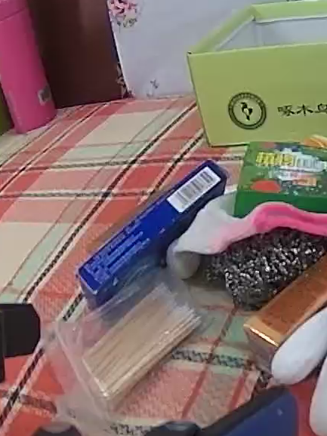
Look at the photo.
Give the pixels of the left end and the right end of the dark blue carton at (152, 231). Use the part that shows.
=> (83, 296) and (224, 169)
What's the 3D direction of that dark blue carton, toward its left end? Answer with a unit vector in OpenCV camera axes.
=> [-0.73, 0.60, -0.31]
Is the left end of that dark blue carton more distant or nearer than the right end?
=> nearer
